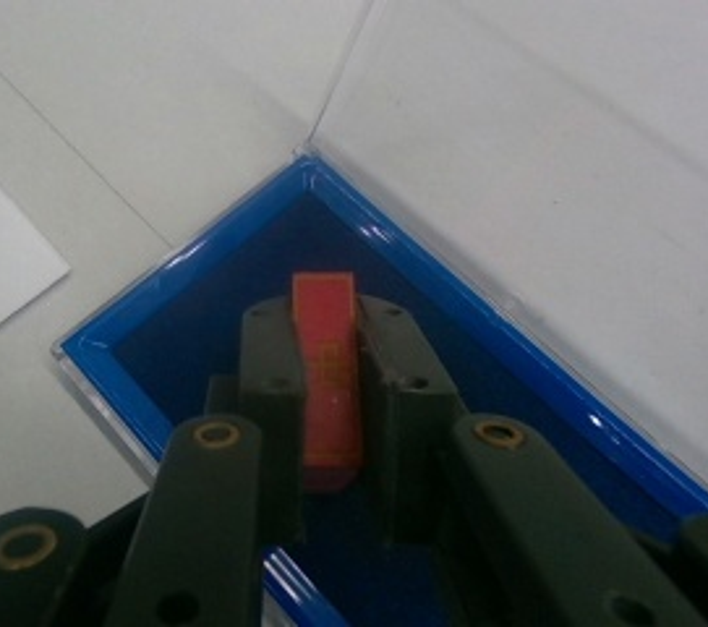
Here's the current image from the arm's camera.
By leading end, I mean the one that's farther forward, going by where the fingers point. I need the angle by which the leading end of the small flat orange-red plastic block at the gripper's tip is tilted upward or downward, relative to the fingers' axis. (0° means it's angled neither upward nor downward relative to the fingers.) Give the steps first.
Ends: upper x=325, y=271; lower x=334, y=489
Axis, lower to upper (right, down, forward): [-0.06, -0.89, 0.46]
Fingers: [-0.14, -0.31, 0.94]
Result: Up by 45°
